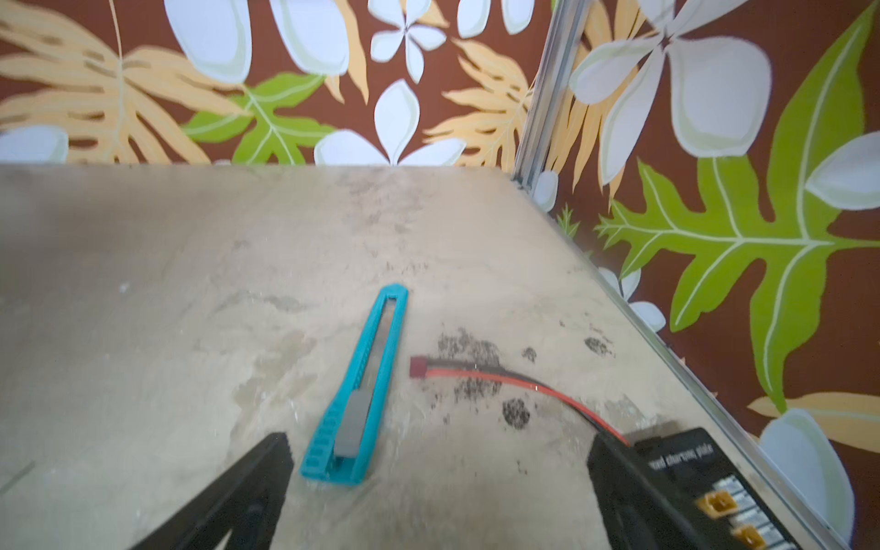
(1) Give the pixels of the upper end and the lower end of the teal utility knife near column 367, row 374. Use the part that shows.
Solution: column 398, row 284 and column 329, row 484
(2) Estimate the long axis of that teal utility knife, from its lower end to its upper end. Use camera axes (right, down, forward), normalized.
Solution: [0.11, -0.57, 0.81]
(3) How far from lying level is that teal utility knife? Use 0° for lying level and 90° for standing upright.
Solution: 4 degrees.
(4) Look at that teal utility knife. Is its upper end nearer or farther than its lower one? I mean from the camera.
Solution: Farther.
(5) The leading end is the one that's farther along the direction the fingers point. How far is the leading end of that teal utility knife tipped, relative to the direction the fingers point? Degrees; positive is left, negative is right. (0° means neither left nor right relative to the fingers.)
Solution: -6
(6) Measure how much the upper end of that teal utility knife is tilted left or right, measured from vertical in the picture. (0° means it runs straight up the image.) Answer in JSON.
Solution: {"direction": "right", "degrees": 19}
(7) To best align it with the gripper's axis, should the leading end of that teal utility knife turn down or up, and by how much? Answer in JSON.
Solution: {"turn": "down", "degrees": 9}
